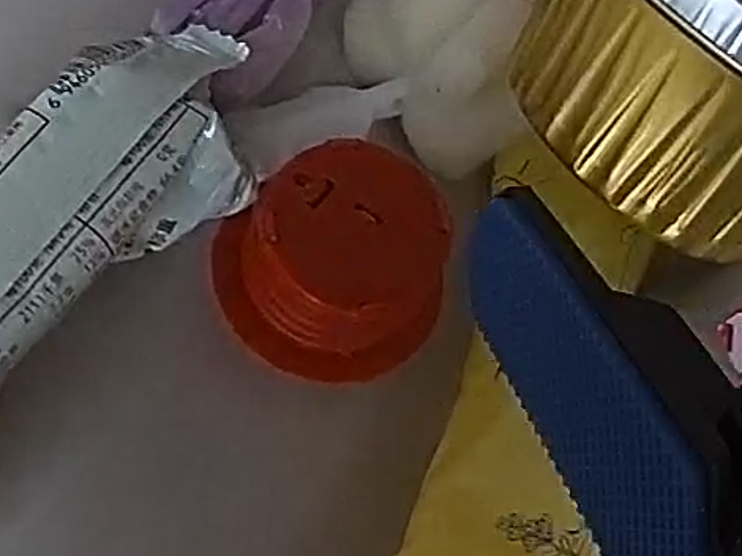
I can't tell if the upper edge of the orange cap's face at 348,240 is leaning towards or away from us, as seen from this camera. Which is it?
Away from us
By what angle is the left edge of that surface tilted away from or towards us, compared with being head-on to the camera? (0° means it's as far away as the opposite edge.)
Towards us by 18°
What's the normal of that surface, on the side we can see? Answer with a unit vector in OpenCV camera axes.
x=0.30, y=-0.40, z=-0.87
